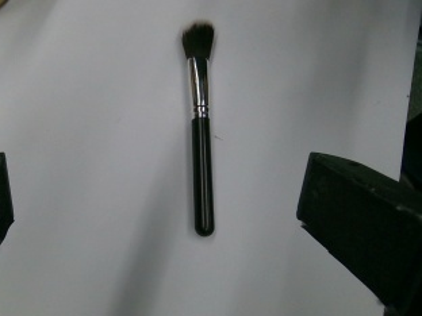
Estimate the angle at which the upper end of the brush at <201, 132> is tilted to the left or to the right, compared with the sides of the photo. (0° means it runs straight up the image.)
2° to the left
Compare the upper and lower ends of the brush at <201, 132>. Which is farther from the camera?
the upper end
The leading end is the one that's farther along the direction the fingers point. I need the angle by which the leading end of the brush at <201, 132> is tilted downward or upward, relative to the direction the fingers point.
57° upward
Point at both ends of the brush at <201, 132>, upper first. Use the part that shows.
<196, 24> and <204, 235>
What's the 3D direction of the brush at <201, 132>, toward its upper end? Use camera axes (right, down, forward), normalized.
[-0.04, -0.96, 0.28]
